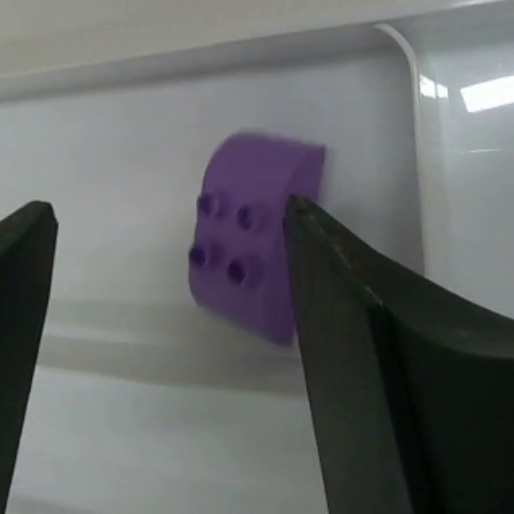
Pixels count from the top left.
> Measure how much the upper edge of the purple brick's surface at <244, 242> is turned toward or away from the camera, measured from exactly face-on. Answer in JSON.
{"direction": "away", "degrees": 5}
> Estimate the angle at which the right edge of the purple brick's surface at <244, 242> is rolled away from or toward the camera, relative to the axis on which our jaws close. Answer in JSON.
{"direction": "toward", "degrees": 27}
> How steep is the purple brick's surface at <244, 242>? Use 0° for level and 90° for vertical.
11 degrees.
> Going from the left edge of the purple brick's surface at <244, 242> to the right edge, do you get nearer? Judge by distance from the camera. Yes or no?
Yes.
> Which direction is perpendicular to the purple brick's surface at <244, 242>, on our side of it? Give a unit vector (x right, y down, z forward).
[-0.38, -0.06, -0.92]
